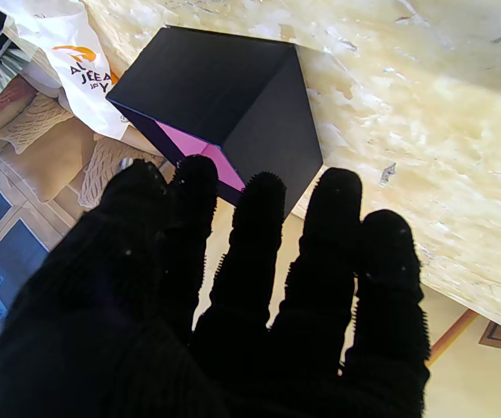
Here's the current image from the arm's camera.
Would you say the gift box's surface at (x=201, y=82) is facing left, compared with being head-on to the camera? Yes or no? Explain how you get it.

Normal (right, down, forward): [-0.29, -0.42, -0.86]
Result: Yes.

